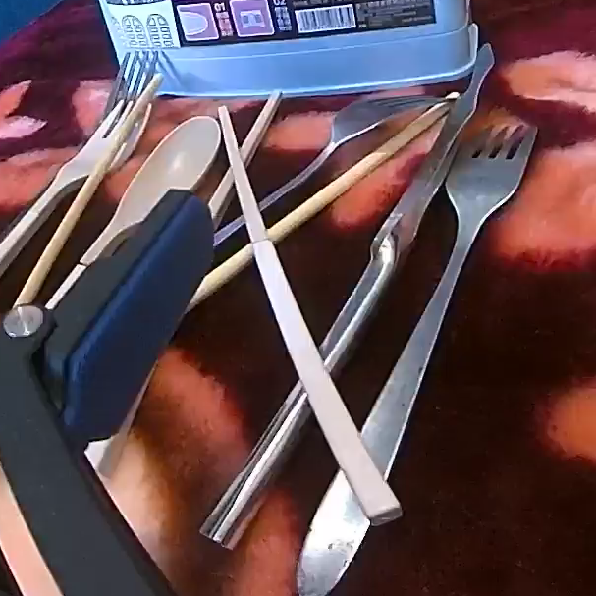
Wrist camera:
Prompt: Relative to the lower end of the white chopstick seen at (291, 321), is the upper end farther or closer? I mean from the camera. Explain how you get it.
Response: Ends: upper (220, 108); lower (385, 522)
Axis, lower to upper (right, down, forward): [-0.26, -0.66, 0.70]
Result: Farther.

